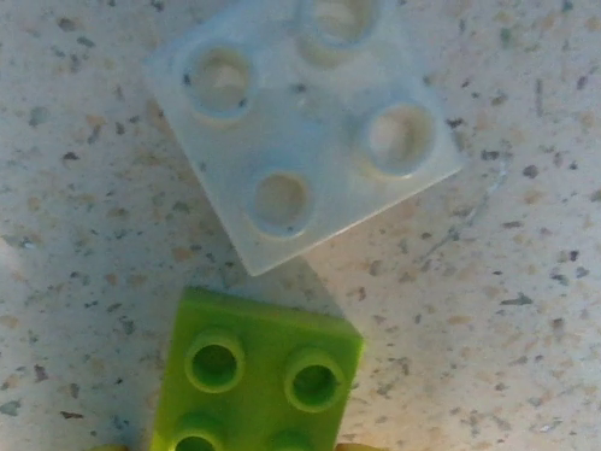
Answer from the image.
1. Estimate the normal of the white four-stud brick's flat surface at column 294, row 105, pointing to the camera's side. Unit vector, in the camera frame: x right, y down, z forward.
x=0.13, y=0.06, z=-0.99
